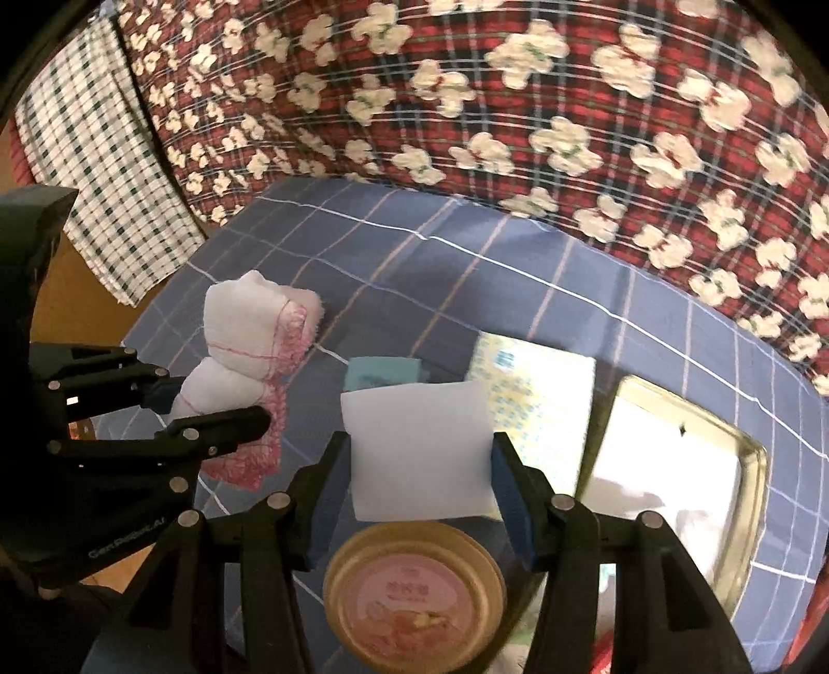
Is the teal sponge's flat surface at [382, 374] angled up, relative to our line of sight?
Yes.
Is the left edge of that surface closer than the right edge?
No.
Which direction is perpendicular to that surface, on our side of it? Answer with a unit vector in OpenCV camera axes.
x=-0.27, y=-0.52, z=-0.81
